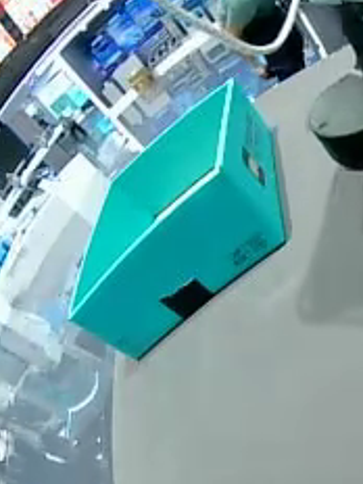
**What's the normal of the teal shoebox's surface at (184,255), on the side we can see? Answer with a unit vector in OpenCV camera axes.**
[-0.02, 0.57, -0.82]

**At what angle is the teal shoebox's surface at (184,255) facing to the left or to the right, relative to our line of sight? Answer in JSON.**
{"direction": "left", "degrees": 1}

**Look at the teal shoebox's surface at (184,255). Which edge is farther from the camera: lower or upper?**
the lower edge

